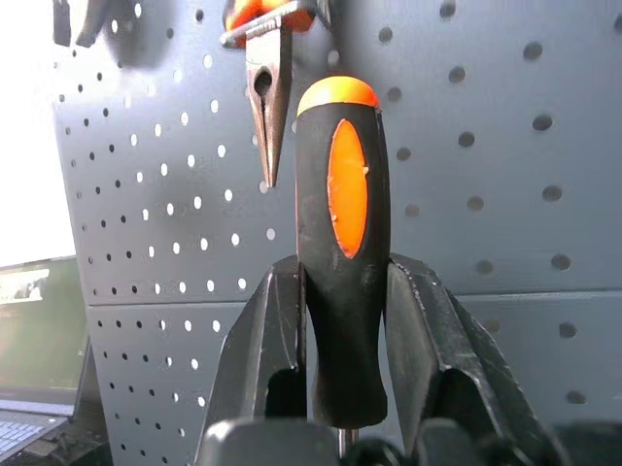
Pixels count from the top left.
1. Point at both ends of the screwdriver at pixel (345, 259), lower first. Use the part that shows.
(353, 453) and (336, 76)
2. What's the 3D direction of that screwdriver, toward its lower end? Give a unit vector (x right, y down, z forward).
[0.05, 1.00, 0.06]
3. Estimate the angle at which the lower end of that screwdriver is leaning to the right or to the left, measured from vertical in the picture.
right by 3 degrees
